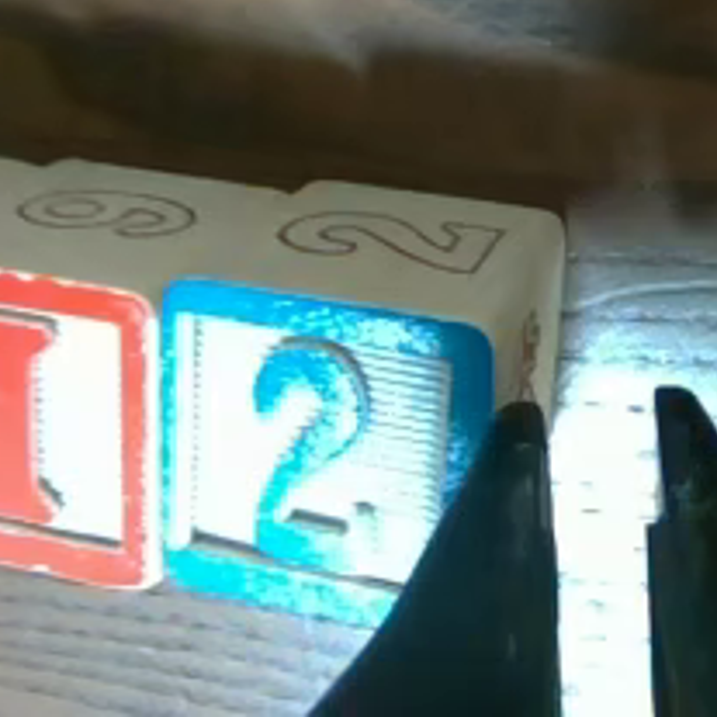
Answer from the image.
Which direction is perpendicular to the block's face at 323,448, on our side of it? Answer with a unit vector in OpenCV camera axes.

x=-0.34, y=0.38, z=-0.86

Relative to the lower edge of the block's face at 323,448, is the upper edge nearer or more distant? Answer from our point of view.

nearer

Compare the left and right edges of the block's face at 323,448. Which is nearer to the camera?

right

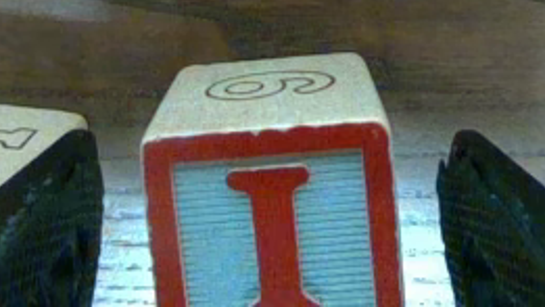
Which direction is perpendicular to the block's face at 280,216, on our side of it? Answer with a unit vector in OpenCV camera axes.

x=-0.02, y=0.34, z=-0.94

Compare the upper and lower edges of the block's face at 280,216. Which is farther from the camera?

lower

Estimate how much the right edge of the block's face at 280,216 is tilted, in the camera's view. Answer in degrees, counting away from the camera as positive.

0

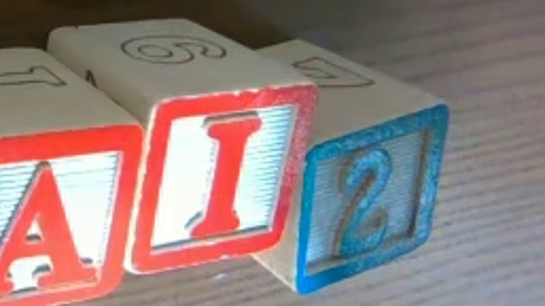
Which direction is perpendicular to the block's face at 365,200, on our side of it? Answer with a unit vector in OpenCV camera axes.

x=0.69, y=0.41, z=-0.60

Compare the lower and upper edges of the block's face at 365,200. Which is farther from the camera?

lower

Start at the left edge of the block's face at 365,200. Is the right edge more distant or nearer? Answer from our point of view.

more distant

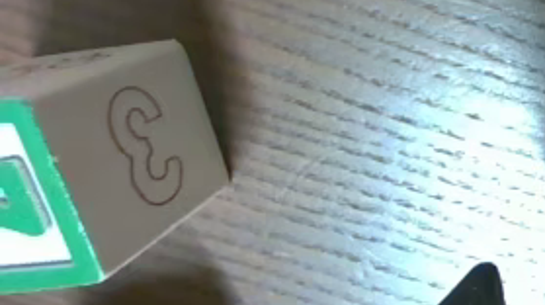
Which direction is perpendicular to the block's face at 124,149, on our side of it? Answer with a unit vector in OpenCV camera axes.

x=0.81, y=-0.07, z=-0.58

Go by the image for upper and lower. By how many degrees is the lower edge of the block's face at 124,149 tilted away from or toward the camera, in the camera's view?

toward by 5°

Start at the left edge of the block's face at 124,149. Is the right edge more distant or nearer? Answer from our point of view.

more distant

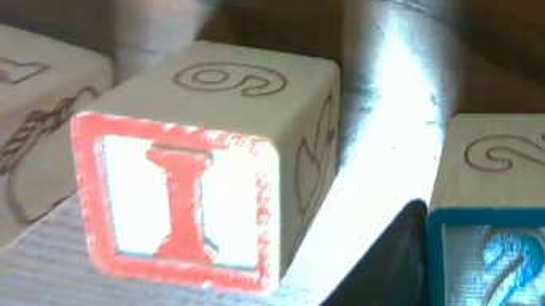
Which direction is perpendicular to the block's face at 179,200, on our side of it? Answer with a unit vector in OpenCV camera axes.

x=-0.36, y=0.50, z=-0.78

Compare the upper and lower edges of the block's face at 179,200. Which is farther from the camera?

lower

